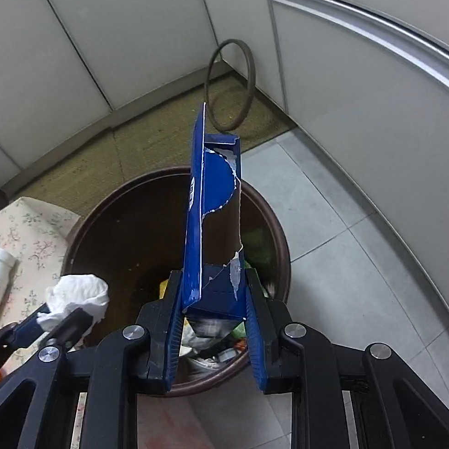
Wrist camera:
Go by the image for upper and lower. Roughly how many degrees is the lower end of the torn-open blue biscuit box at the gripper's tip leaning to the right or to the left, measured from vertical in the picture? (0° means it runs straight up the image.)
2 deg left
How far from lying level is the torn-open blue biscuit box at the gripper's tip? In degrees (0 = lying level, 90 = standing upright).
7 deg
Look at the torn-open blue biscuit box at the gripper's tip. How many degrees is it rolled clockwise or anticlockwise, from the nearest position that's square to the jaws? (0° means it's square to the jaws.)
3 deg clockwise
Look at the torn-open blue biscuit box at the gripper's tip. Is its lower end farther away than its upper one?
no
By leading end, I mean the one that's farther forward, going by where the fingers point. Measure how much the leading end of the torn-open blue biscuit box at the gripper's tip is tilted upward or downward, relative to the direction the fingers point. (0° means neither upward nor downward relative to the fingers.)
50 deg up
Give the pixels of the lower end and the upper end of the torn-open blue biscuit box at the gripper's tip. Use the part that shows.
[211, 335] and [220, 104]
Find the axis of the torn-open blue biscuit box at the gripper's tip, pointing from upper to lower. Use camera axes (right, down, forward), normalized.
[-0.02, 0.93, -0.37]
